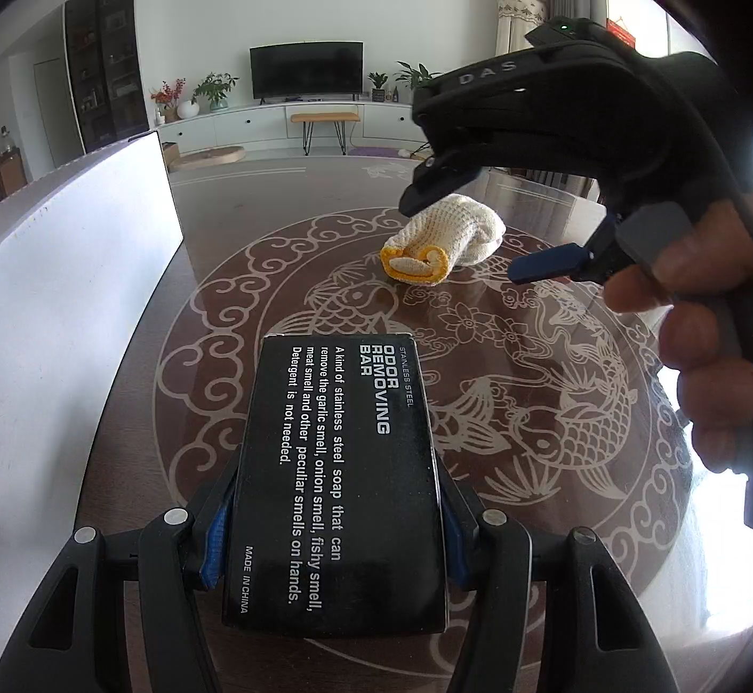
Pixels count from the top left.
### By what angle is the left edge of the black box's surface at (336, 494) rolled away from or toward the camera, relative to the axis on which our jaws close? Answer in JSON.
{"direction": "away", "degrees": 2}

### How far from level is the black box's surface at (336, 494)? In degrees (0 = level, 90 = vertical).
2 deg.

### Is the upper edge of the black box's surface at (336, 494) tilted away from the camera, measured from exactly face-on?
Yes.

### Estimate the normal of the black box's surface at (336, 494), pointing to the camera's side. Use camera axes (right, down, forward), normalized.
(0.07, -0.68, -0.73)

